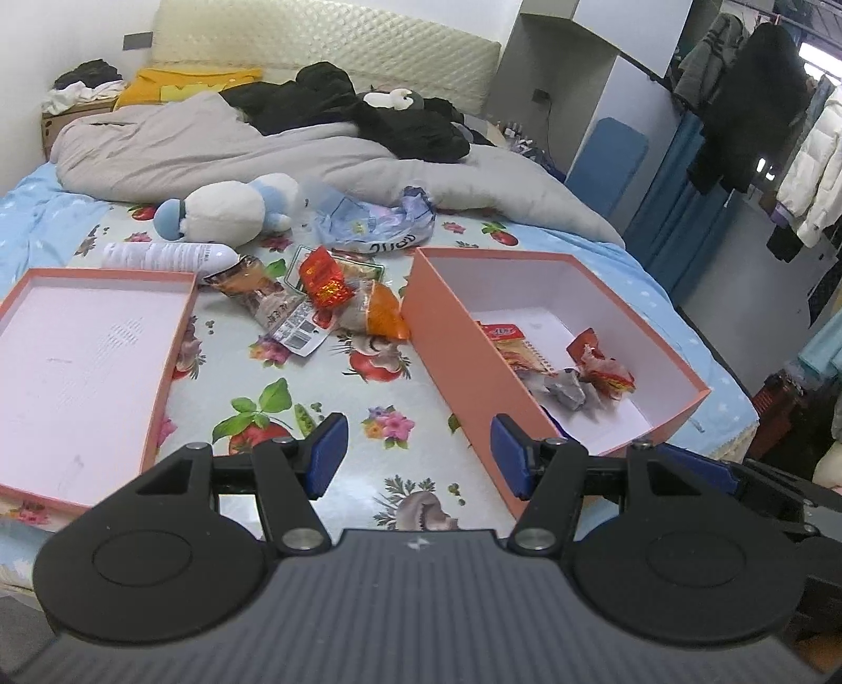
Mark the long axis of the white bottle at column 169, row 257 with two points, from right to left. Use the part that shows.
column 239, row 262 and column 100, row 254
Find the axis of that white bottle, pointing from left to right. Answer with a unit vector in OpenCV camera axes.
x=0.94, y=0.06, z=0.35
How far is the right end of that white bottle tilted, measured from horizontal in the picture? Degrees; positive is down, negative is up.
3
